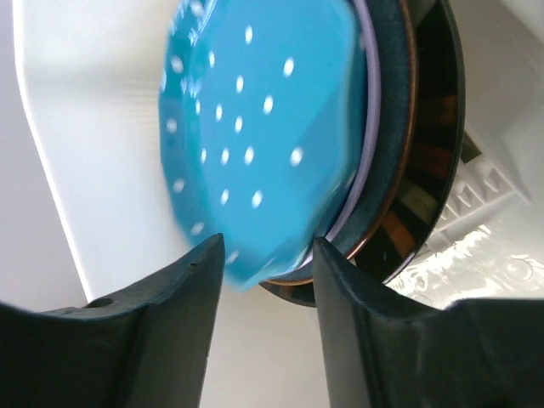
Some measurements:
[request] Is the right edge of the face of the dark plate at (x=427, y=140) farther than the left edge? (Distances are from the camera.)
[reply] No.
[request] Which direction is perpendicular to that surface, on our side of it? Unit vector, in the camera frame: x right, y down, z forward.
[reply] (-0.74, 0.20, -0.64)
